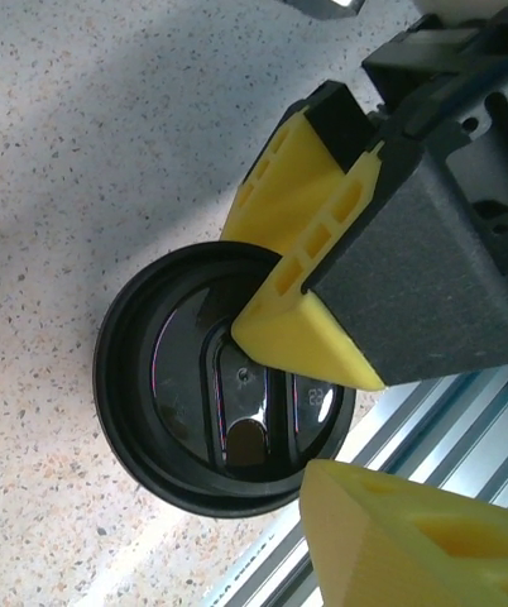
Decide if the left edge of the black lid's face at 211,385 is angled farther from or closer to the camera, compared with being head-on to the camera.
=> closer
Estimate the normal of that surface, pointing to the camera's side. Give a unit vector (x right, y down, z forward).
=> (0.46, -0.13, -0.88)
